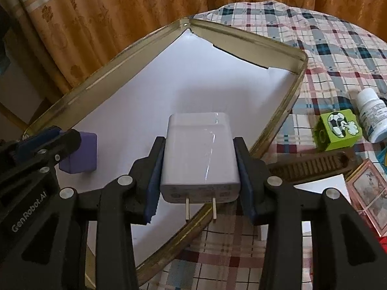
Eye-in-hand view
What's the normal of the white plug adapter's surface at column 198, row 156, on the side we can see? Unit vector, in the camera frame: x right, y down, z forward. x=-0.03, y=-0.64, z=-0.77
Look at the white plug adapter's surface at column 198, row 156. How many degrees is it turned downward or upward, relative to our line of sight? 36° up
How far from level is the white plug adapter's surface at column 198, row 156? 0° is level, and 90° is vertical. 15°
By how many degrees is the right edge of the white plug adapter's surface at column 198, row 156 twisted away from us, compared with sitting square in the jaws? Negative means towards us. -1
